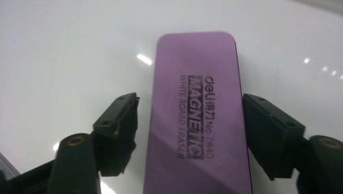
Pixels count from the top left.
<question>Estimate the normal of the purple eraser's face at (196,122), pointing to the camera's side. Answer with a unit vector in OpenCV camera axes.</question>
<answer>x=-0.10, y=-0.33, z=-0.94</answer>
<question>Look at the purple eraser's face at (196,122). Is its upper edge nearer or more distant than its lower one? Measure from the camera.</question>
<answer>more distant</answer>
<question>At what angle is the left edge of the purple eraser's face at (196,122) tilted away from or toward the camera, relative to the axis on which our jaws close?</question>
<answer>away by 6°</answer>
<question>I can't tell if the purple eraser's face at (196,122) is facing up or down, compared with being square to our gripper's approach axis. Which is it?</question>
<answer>up</answer>
